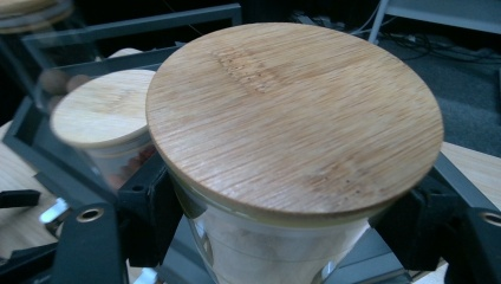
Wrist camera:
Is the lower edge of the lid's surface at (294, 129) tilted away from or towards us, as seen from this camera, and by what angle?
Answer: Towards us by 42 degrees.
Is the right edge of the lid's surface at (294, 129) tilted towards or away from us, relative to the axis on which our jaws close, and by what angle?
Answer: Away from us by 1 degree.
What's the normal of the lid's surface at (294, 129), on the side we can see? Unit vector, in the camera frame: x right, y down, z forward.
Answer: x=0.02, y=-0.63, z=-0.78
